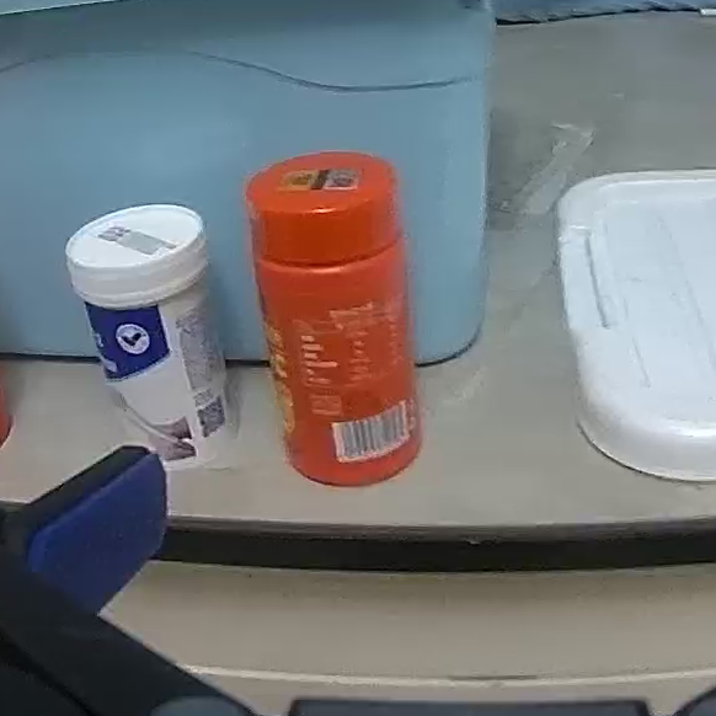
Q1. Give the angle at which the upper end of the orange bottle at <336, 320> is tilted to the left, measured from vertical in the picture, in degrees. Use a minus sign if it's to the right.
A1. 7

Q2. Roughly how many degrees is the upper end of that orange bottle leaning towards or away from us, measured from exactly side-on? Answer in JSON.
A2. {"direction": "towards", "degrees": 28}

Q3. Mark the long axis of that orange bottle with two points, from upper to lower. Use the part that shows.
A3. <318, 153> and <358, 486>

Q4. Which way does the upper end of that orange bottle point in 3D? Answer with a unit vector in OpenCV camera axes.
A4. [-0.10, -0.87, -0.49]

